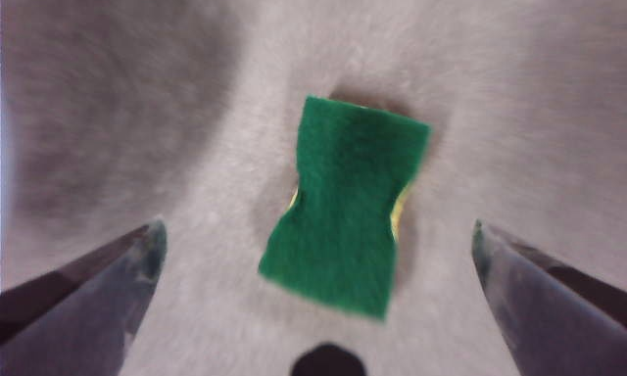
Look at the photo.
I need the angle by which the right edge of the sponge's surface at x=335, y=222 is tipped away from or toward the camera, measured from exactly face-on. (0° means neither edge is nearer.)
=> 6 degrees toward
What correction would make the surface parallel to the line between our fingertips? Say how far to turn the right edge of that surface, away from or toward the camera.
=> turn it 8 degrees away from the camera
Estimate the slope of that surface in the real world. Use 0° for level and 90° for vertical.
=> 2 degrees
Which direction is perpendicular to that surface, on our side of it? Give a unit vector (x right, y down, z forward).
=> (-0.15, -0.04, -0.99)
